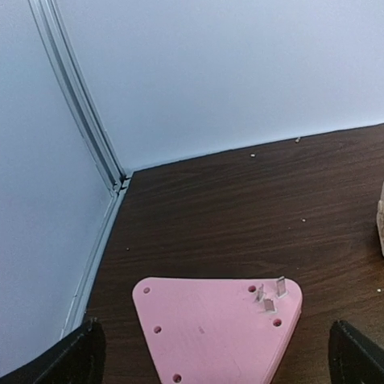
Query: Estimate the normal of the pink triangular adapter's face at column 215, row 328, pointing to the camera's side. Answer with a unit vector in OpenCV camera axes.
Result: [-0.27, -0.79, -0.56]
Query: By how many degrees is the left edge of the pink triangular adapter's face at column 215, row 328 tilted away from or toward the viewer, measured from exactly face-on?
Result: away by 14 degrees
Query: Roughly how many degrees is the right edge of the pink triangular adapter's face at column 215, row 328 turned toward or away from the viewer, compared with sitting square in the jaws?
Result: toward by 12 degrees
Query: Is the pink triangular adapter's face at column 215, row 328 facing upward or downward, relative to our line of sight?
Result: up
